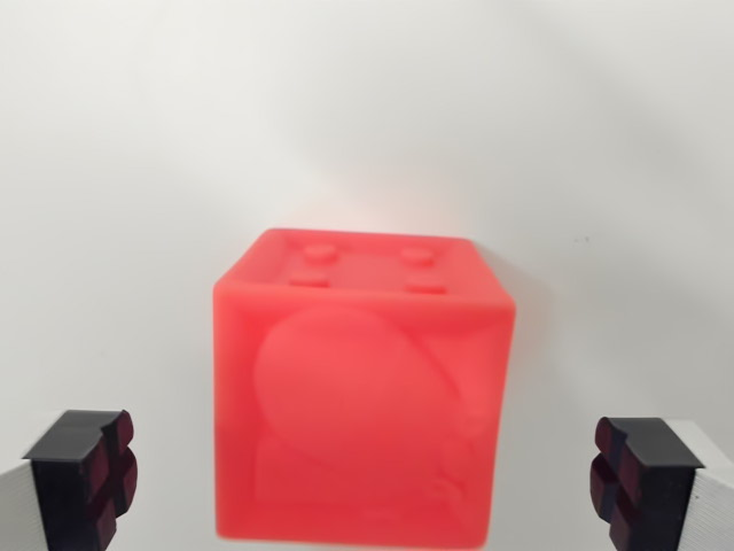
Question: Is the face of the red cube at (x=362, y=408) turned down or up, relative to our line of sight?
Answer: Down.

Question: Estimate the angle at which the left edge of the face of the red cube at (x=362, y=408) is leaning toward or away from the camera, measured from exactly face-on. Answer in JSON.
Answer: {"direction": "toward", "degrees": 1}

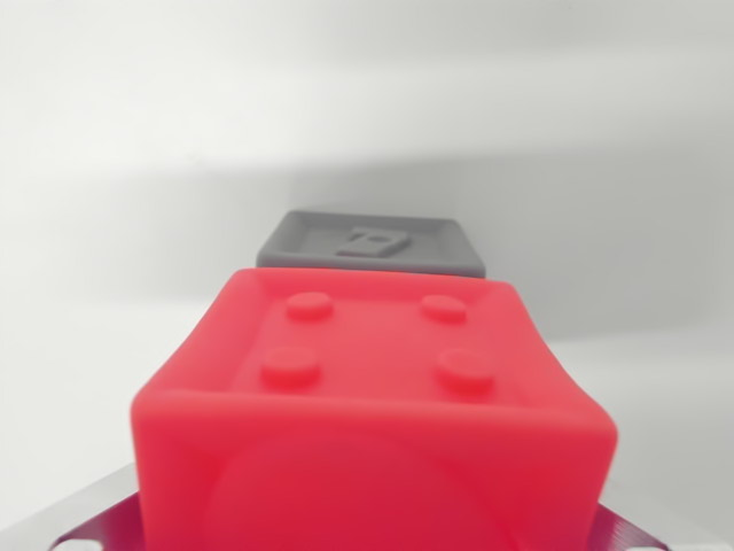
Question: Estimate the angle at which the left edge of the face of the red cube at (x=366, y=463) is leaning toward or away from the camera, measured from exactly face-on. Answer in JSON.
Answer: {"direction": "none", "degrees": 0}

